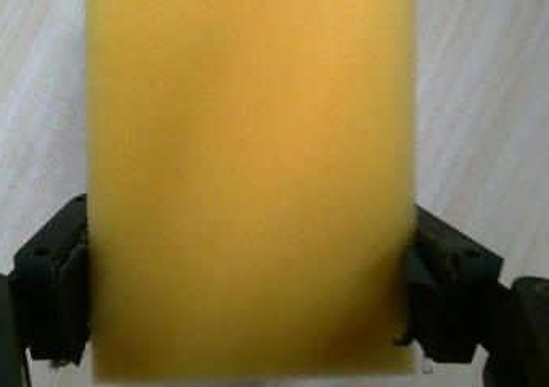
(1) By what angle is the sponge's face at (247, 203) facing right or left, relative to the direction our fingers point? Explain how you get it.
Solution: Normal (right, down, forward): x=0.21, y=0.05, z=-0.98
Fingers: x=-0.18, y=-0.32, z=0.93
Result: 1 deg right
